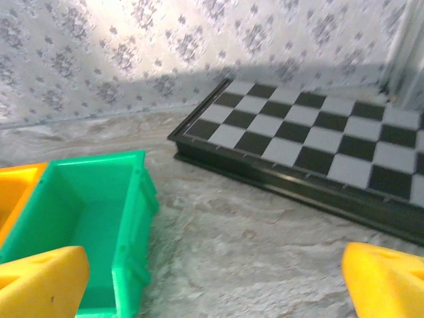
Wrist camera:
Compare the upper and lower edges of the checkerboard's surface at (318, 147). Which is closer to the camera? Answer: the lower edge
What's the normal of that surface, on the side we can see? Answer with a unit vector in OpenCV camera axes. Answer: x=-0.14, y=-0.69, z=-0.71
